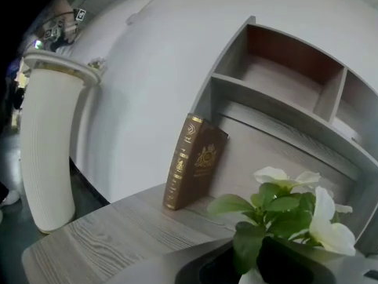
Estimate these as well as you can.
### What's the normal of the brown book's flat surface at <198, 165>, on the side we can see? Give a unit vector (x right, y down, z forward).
x=0.72, y=0.32, z=-0.62

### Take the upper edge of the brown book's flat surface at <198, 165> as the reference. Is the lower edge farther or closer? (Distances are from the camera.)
farther

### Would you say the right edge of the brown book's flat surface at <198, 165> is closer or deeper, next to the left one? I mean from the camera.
deeper

